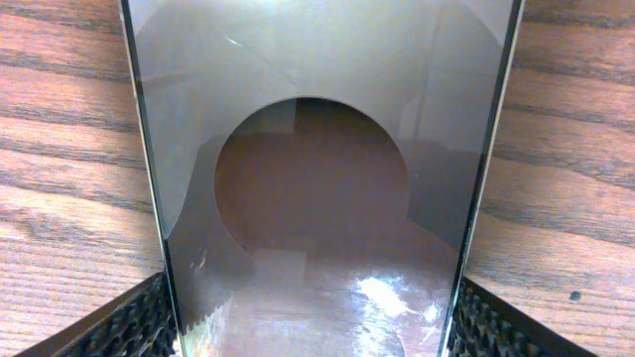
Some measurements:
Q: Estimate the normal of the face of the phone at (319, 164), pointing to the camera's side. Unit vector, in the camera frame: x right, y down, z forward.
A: (-0.04, 0.37, -0.93)
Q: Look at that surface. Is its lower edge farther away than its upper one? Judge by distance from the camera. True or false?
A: True
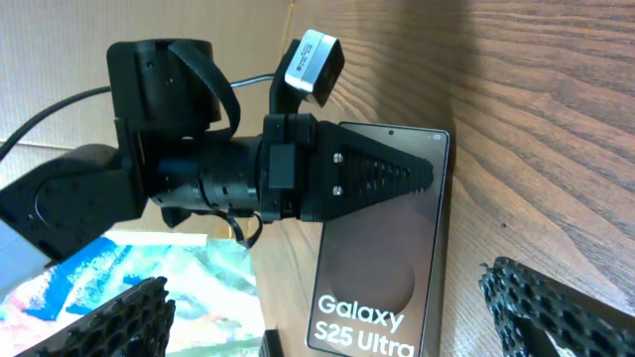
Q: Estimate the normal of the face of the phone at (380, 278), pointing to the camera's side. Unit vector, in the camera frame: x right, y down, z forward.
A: (-0.24, -0.07, -0.97)
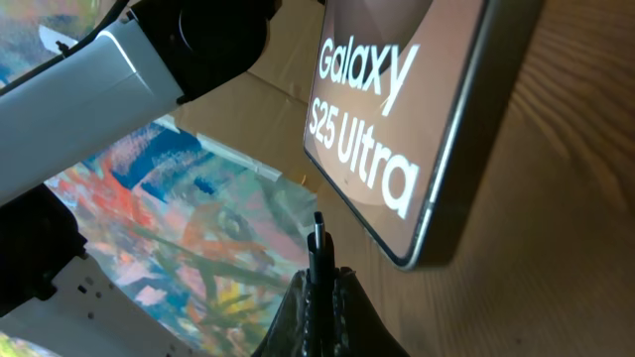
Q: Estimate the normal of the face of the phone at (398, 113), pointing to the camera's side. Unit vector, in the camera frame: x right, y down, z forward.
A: (-0.95, -0.07, -0.31)
